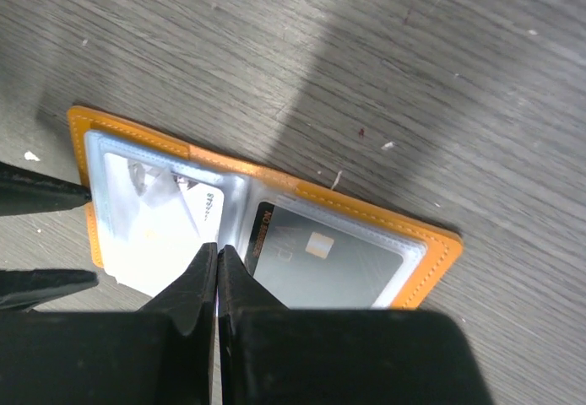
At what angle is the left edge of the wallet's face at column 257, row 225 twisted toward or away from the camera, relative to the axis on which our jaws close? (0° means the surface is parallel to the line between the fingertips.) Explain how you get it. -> Normal (right, down, forward): [-0.23, 0.52, -0.82]
Line between the fingertips: [0.98, 0.00, 0.19]
Result: 23° away from the camera
